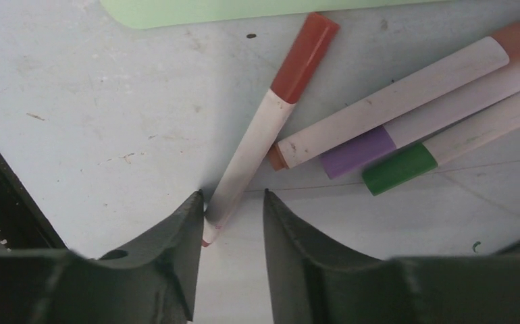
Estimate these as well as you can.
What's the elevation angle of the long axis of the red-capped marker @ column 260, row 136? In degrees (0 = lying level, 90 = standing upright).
2°.
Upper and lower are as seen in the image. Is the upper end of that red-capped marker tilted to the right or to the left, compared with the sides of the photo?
Right.
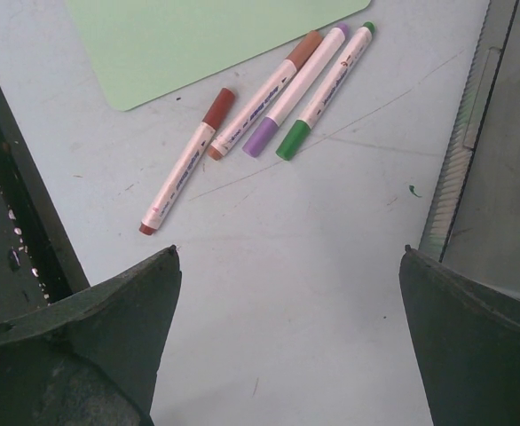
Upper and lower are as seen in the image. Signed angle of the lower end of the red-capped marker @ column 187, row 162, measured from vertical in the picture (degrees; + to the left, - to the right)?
31
